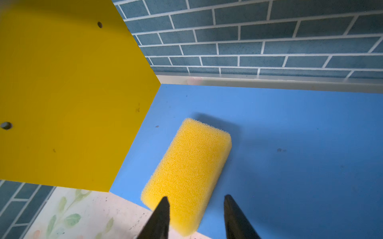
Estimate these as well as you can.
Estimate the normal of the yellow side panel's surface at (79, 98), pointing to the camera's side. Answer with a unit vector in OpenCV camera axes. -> [0.92, 0.13, -0.38]
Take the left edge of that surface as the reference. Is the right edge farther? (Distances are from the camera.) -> yes
